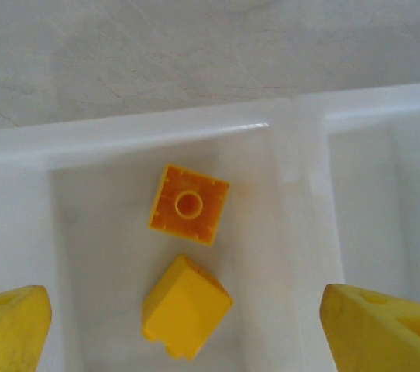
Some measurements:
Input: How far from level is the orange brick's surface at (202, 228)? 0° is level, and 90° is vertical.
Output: 7°
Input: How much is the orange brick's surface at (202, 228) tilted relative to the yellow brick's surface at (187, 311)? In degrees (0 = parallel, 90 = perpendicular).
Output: 5°
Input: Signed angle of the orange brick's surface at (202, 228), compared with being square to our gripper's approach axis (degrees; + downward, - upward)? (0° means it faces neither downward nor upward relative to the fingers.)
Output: -20
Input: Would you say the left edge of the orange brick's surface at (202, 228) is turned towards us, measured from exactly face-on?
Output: Yep
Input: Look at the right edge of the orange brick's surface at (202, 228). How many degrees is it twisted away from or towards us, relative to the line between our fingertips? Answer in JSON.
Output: {"direction": "away", "degrees": 4}
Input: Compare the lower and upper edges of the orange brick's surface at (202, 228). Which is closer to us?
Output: The upper edge
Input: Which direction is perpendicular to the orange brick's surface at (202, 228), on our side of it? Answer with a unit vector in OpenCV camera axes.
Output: [0.17, 0.10, -0.98]
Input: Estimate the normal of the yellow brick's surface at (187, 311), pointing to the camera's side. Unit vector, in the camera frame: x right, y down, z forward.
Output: [0.19, 0.02, -0.98]
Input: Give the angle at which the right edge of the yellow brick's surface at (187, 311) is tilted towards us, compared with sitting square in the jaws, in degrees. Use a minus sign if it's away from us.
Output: -6
